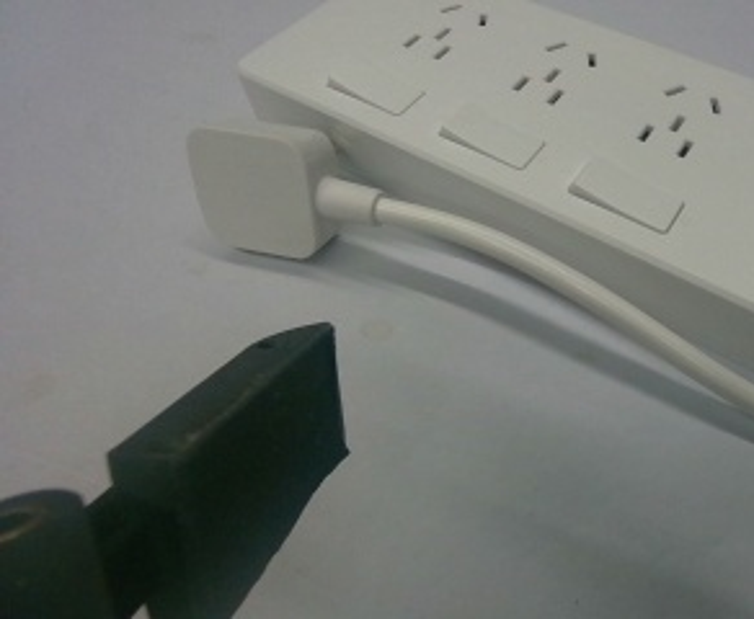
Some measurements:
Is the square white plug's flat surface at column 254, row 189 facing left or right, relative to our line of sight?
left
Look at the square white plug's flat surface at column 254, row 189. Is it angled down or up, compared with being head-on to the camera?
down
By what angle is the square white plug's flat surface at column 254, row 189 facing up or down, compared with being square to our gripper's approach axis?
down by 14 degrees
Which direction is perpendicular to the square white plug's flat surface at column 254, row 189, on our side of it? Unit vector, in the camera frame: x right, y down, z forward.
(-0.40, 0.53, -0.75)
